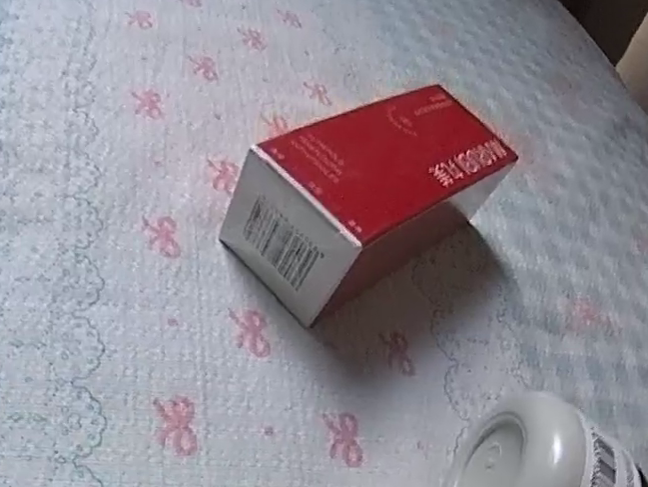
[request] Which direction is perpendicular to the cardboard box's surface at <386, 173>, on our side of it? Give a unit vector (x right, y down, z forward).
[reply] (0.37, -0.60, -0.70)
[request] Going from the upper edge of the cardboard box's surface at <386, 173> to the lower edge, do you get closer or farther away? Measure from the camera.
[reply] closer
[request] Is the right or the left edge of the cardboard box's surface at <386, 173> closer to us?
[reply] left
